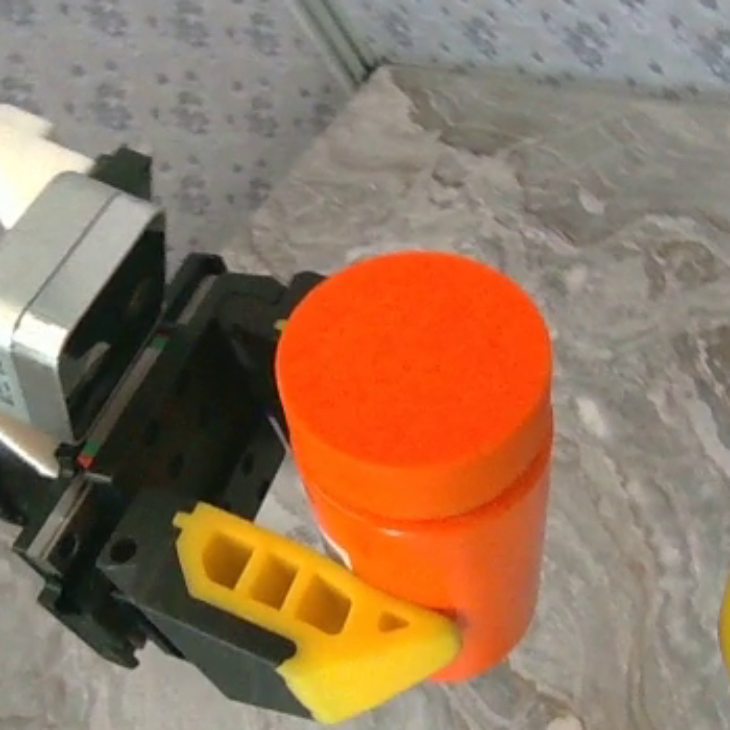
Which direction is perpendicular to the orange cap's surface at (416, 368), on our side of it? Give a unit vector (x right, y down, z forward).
[-0.08, -0.57, -0.81]
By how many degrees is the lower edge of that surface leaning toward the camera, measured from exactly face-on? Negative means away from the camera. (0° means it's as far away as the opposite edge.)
35
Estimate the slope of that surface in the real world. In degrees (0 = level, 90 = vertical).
24°
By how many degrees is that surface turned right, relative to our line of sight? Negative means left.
-2
